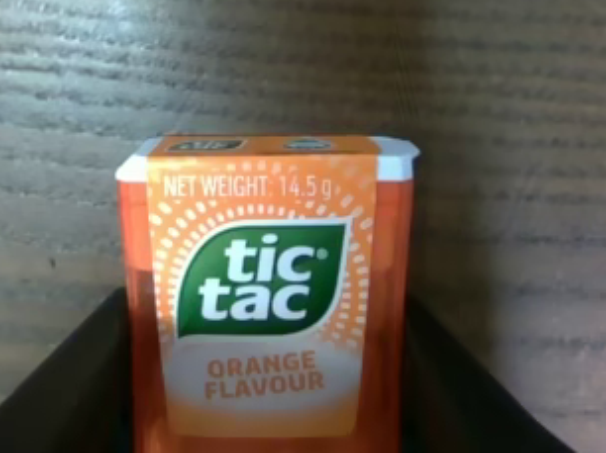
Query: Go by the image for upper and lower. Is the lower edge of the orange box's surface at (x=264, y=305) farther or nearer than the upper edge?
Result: farther
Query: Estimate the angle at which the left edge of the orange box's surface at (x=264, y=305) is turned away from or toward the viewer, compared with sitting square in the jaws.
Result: 4 deg toward
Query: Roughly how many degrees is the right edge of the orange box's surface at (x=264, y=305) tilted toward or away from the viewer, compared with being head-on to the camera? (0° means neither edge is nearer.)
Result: 1 deg away
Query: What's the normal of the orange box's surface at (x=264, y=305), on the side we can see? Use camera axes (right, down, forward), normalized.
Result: [0.08, 0.31, -0.95]
